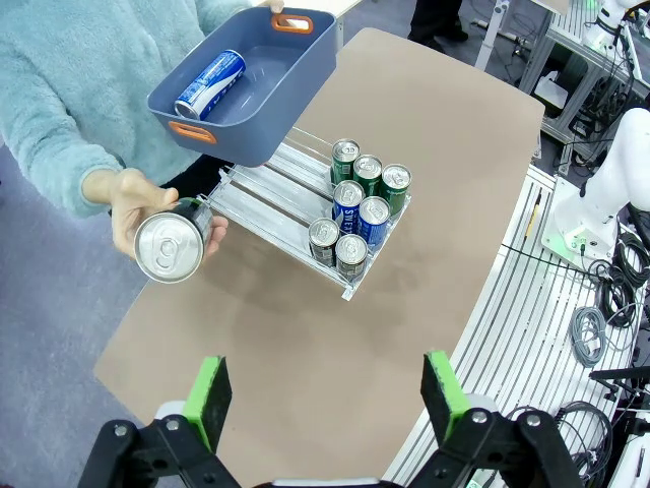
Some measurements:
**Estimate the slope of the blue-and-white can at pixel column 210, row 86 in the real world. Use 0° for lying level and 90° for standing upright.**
2 deg

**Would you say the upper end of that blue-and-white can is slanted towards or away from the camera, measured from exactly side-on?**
away

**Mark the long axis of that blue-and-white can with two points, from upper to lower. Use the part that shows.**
column 239, row 54 and column 183, row 118

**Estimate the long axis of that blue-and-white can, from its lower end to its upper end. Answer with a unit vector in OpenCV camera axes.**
x=0.47, y=-0.84, z=0.28

